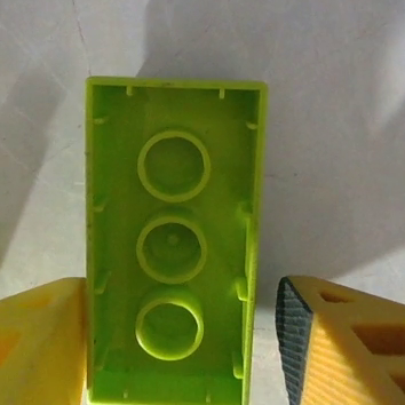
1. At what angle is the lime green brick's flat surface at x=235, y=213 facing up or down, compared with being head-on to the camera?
down by 17°
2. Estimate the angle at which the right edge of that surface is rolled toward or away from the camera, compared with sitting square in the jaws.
0°
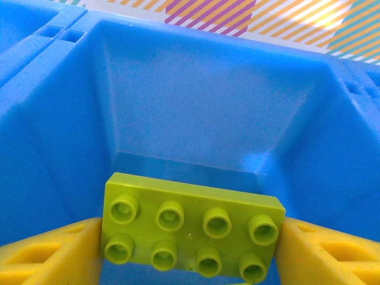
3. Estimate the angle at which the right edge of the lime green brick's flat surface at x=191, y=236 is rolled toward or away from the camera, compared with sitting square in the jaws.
toward by 1°
